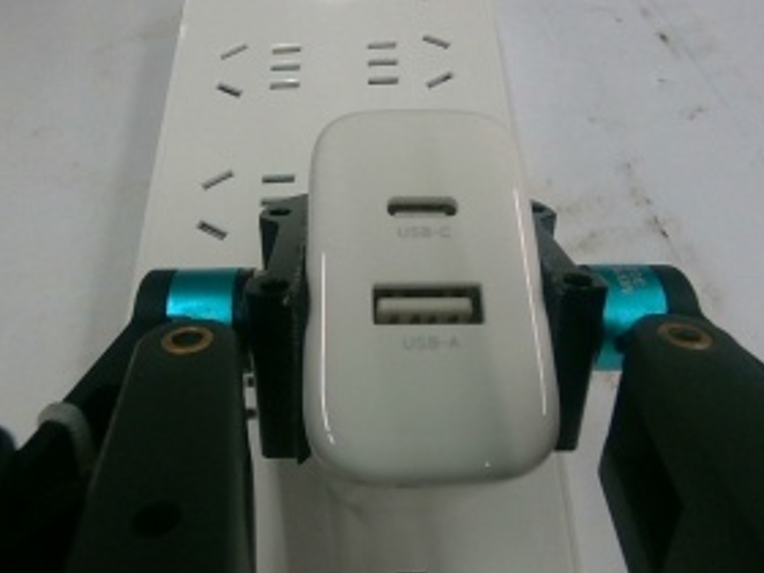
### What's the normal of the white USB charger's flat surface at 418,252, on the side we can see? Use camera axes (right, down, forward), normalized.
[0.00, -0.41, -0.91]

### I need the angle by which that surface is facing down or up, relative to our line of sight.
up by 27 deg

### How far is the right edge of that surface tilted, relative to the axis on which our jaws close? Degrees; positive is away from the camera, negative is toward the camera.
-3

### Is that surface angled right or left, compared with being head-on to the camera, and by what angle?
right by 4 deg

